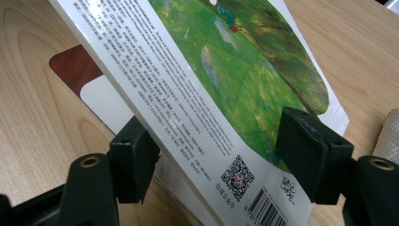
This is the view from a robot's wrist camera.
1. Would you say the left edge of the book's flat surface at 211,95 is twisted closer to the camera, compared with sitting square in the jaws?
Yes.
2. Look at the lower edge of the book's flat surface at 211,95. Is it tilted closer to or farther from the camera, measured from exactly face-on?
Closer.
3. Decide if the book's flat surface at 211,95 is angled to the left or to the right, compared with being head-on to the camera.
Right.
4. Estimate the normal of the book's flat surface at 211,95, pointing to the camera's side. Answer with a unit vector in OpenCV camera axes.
(0.51, -0.19, -0.84)
